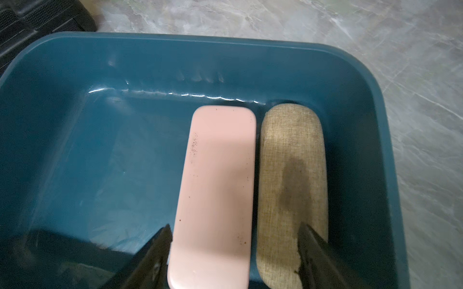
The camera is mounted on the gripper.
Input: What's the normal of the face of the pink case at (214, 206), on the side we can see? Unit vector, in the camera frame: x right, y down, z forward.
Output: x=-0.06, y=-0.28, z=-0.96
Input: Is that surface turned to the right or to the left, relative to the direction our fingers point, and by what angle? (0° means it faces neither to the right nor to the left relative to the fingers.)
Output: 5 degrees to the left
